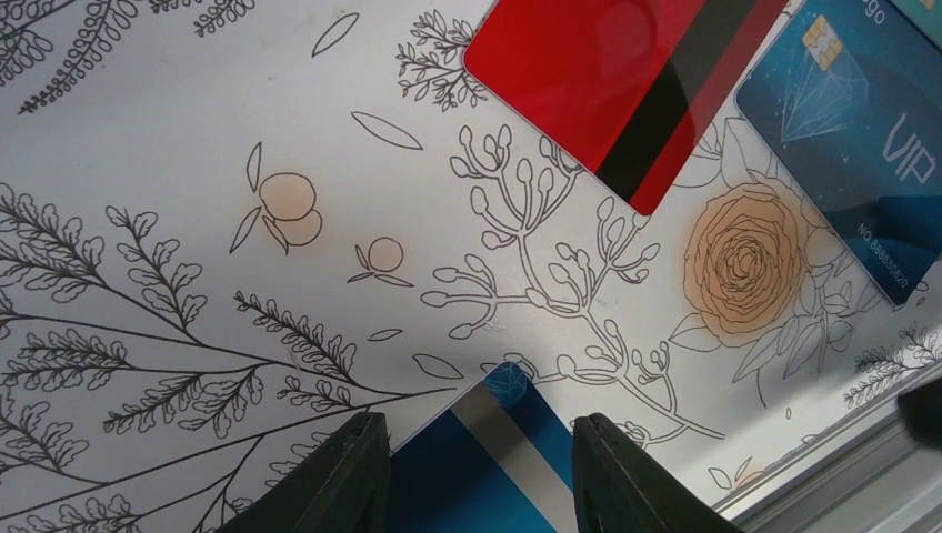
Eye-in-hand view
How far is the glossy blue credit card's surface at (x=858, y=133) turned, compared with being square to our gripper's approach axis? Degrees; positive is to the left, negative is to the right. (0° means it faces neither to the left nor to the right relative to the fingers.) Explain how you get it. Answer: Normal (right, down, forward): x=0.28, y=0.16, z=-0.95
Fingers: x=0.02, y=-0.42, z=0.91
Result: -18
